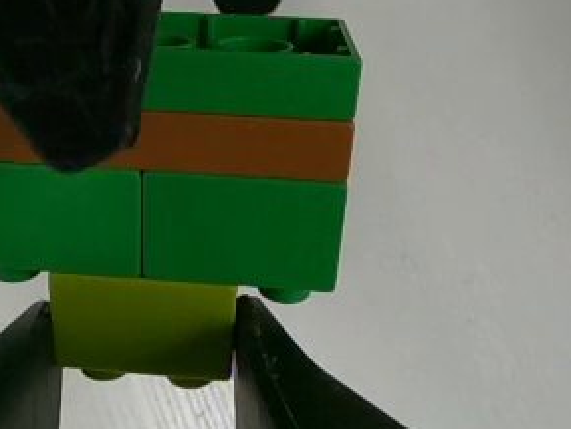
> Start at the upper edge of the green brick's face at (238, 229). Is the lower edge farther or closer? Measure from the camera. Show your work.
Normal (right, down, forward): x=0.03, y=0.37, z=-0.93
Result: farther
